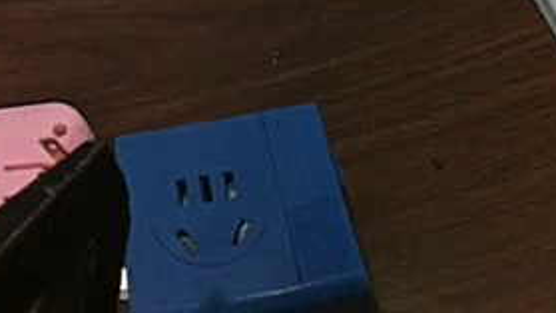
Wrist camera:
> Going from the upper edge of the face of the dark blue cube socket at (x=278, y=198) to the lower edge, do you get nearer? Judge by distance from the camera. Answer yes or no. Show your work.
Normal (right, down, forward): [-0.12, -0.46, -0.88]
Result: yes
